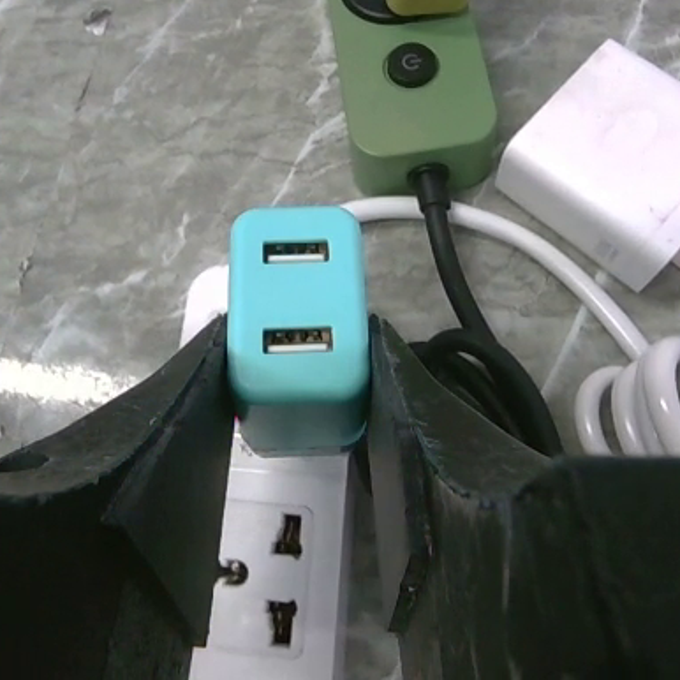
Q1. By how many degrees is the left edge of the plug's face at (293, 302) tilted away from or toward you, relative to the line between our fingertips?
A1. 0°.

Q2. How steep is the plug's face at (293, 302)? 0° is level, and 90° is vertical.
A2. 6°.

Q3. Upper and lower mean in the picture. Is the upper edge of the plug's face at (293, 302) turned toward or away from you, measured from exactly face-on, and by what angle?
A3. 16° away from me.

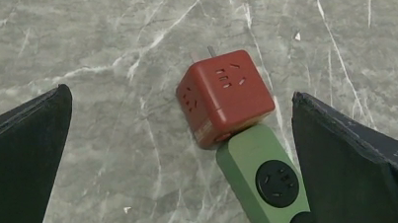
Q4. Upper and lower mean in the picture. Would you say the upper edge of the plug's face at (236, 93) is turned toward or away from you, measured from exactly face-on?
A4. Away from me.

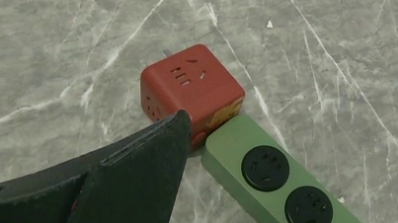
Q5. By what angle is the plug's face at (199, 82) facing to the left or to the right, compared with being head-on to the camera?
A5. 8° to the right.

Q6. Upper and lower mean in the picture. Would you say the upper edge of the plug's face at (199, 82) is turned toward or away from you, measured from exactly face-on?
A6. Away from me.

